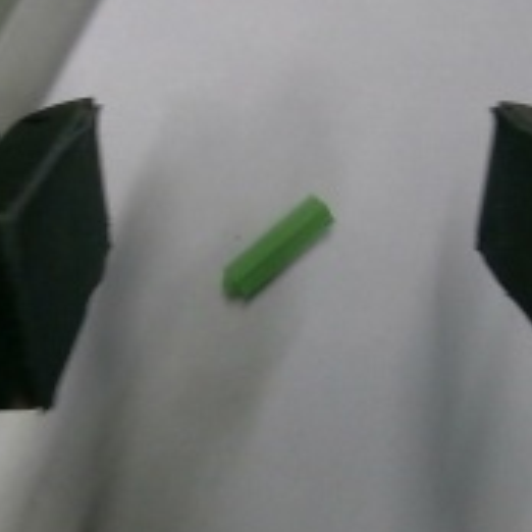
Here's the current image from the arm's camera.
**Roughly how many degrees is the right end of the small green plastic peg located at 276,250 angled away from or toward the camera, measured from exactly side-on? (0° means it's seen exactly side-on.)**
away from the camera by 14°

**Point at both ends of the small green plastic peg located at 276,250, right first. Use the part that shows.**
327,205 and 225,295

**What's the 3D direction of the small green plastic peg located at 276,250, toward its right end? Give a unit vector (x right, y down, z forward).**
[0.74, -0.65, 0.21]

